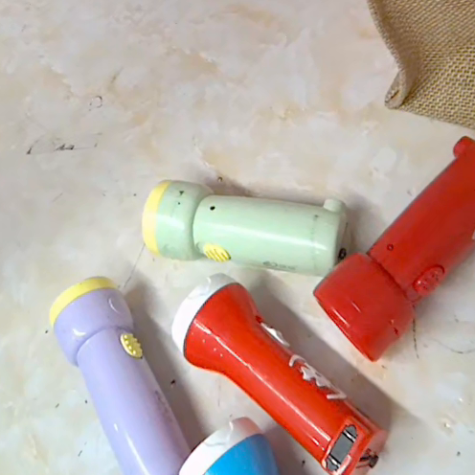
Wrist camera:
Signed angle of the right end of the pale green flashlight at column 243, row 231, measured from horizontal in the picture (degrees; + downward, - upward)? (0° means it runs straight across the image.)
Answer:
10
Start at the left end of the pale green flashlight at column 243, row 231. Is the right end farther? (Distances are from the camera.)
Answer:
No.
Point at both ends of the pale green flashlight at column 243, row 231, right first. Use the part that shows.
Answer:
column 344, row 250 and column 143, row 213
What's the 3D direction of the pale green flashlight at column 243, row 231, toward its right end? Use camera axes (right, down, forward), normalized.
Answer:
x=0.91, y=0.16, z=-0.39
